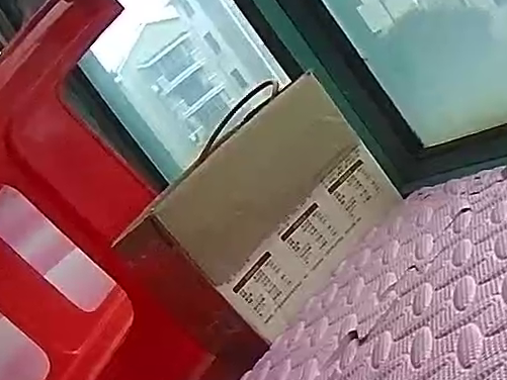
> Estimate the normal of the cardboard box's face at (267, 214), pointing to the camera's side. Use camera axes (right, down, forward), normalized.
[0.38, -0.18, -0.91]
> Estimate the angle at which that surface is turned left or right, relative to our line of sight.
23 degrees right
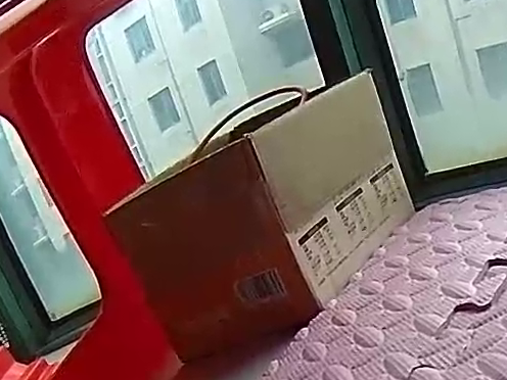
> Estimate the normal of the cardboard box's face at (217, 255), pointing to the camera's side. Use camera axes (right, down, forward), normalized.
[-0.50, 0.36, -0.79]
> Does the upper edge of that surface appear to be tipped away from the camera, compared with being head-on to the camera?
no
